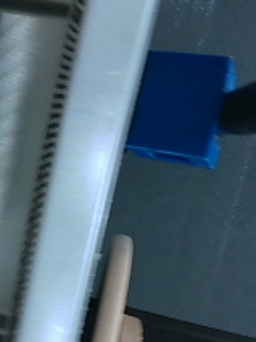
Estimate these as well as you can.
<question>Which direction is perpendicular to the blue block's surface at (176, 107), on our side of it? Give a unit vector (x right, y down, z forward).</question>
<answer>(-0.20, -0.11, -0.97)</answer>
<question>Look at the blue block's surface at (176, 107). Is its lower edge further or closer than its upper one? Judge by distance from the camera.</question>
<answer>closer</answer>
